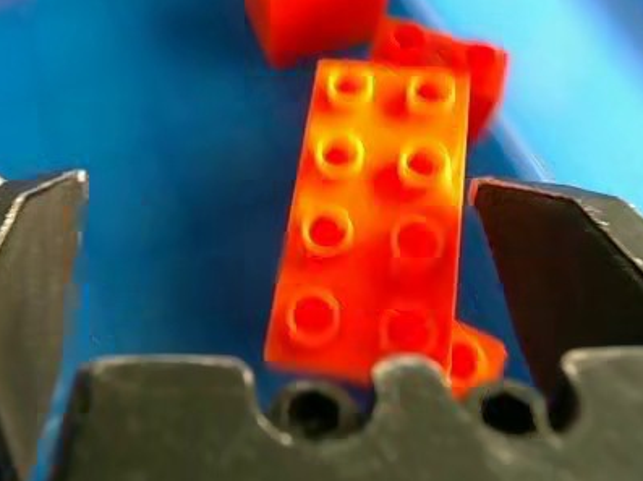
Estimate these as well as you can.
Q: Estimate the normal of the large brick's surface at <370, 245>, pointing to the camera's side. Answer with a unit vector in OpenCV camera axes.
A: [-0.10, -0.40, -0.91]
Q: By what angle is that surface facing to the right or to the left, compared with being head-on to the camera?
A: 2 degrees left
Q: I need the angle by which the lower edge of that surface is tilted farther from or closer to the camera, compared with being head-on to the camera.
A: 23 degrees closer
